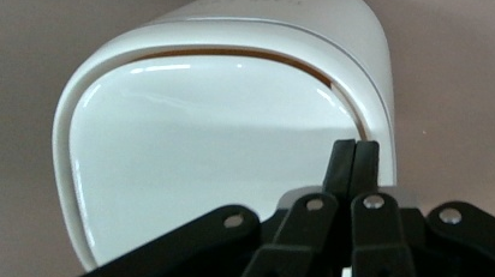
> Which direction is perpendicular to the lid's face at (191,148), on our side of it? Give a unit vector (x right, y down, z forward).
[-0.30, 0.49, -0.82]
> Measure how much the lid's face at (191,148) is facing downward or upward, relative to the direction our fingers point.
6 degrees down
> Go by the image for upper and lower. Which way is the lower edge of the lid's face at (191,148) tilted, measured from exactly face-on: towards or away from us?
away
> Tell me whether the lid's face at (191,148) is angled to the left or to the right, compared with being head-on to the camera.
left
